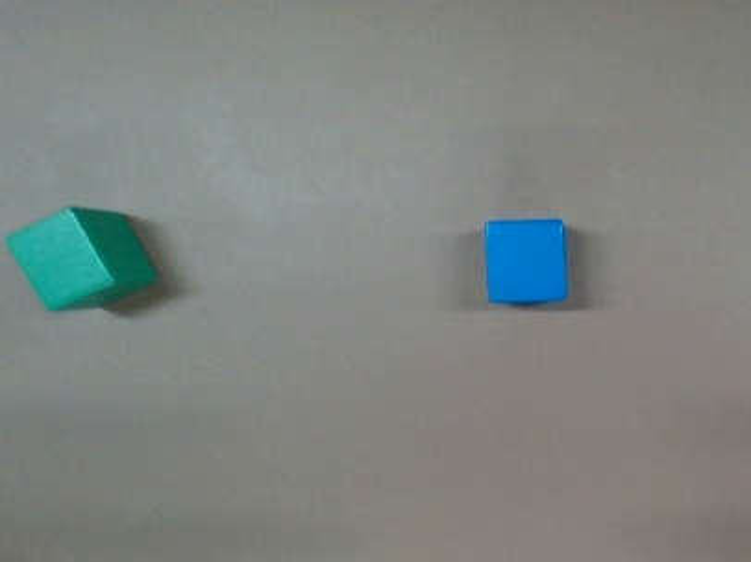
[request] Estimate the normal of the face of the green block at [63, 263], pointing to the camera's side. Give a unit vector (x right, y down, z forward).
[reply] (-0.31, 0.03, -0.95)
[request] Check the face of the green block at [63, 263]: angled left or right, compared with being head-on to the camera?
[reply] left
